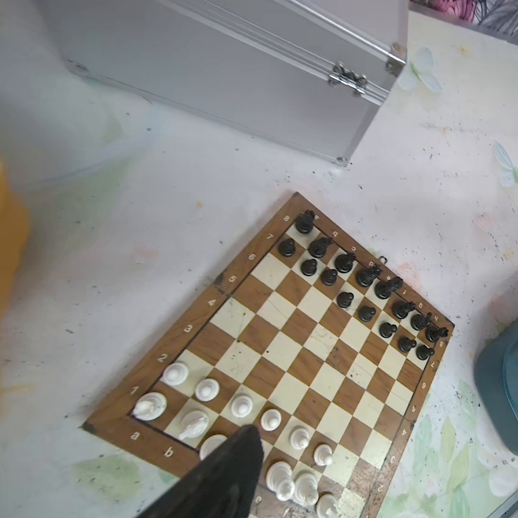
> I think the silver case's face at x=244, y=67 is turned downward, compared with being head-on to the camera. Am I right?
yes
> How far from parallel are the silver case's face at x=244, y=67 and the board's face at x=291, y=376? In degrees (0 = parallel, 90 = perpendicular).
89°
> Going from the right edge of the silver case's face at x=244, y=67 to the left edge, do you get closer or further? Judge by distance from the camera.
further
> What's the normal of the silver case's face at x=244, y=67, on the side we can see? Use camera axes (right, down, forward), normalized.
[-0.17, 0.94, -0.29]
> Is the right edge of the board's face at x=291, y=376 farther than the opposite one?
yes
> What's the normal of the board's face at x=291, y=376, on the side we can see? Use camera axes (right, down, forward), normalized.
[0.09, -0.28, -0.95]
